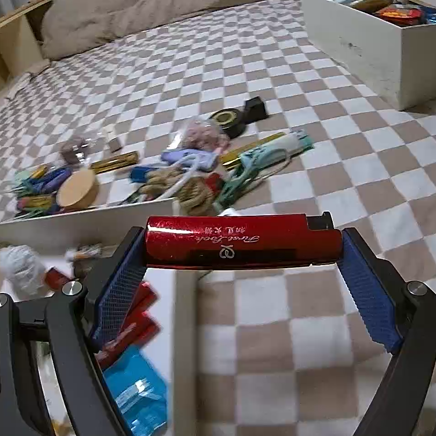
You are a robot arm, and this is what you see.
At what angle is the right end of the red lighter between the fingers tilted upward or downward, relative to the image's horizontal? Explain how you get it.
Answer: Ends: right <343, 237>; left <144, 243>
Result: 1 degree up
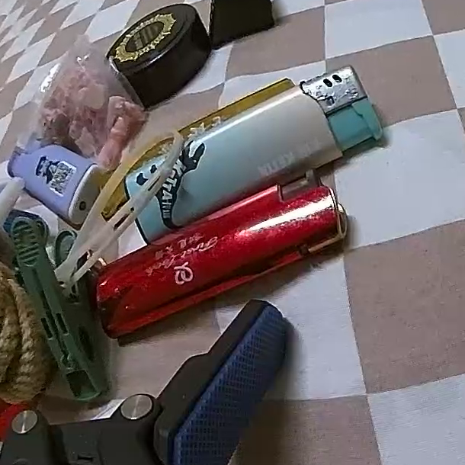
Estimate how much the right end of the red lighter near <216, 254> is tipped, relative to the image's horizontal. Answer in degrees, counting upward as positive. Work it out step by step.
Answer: Ends: right <340, 201>; left <95, 307>
Result: 23
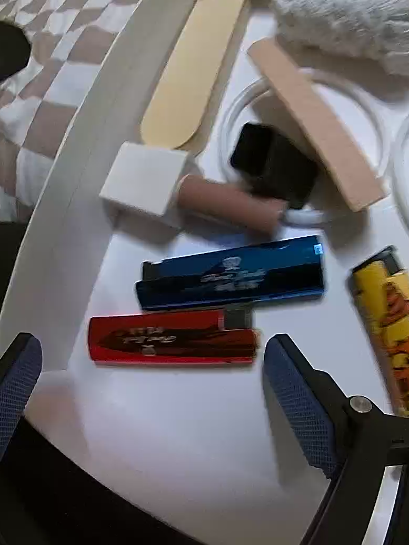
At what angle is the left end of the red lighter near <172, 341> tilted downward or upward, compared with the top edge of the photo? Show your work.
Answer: Ends: left <87, 337>; right <258, 340>
Result: 1 degree up
